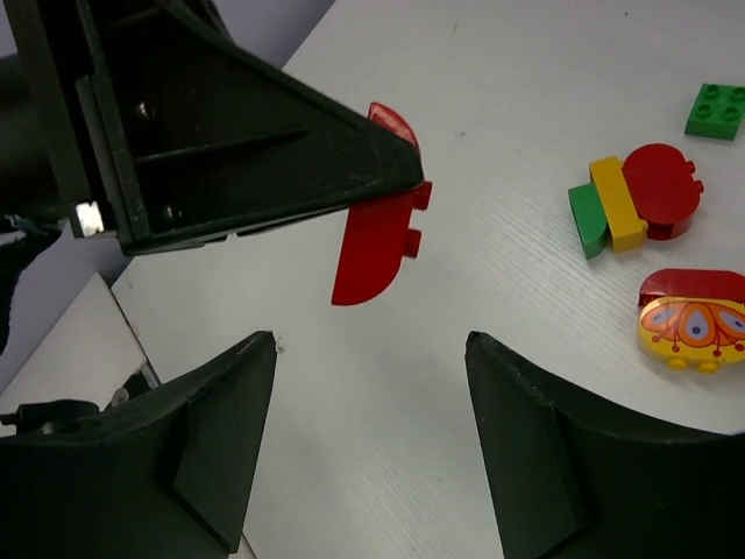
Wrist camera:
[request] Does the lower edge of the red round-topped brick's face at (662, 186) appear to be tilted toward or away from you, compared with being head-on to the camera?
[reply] toward
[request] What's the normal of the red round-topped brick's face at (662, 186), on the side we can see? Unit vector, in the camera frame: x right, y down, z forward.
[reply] [-0.44, -0.28, -0.85]
